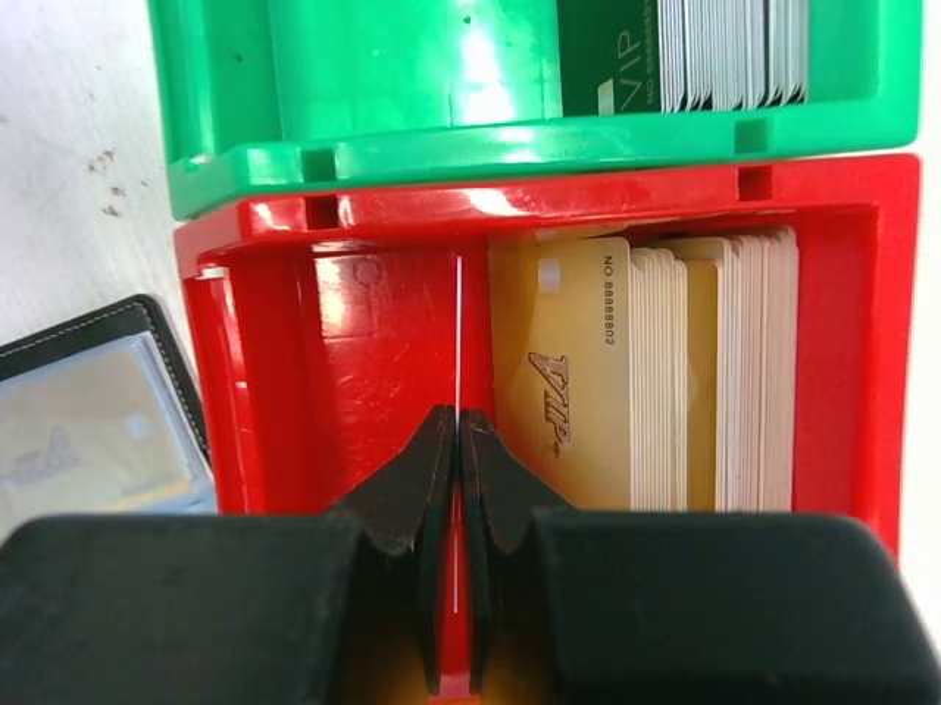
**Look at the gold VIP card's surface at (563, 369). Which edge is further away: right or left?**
left

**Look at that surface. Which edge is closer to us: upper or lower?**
upper

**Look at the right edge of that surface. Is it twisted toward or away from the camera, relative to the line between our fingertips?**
toward

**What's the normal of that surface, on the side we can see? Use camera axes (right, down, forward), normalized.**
x=-0.75, y=0.17, z=-0.64

